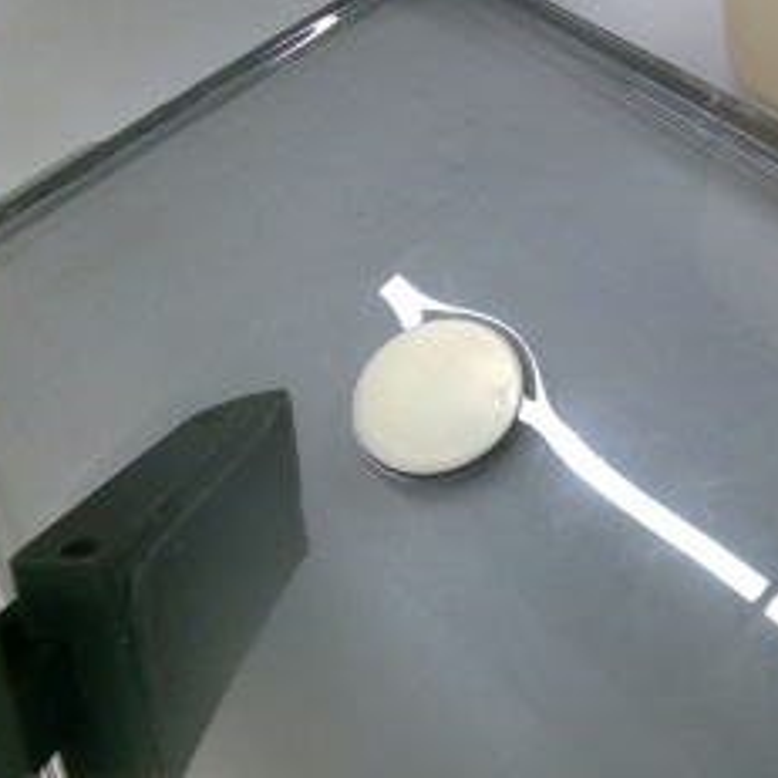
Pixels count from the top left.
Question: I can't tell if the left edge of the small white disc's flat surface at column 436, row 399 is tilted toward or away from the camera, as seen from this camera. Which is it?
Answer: away from the camera

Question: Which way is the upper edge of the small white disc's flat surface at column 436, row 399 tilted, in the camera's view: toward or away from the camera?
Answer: away from the camera

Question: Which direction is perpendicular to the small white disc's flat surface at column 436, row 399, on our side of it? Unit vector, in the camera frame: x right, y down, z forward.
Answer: [-0.37, -0.48, -0.80]

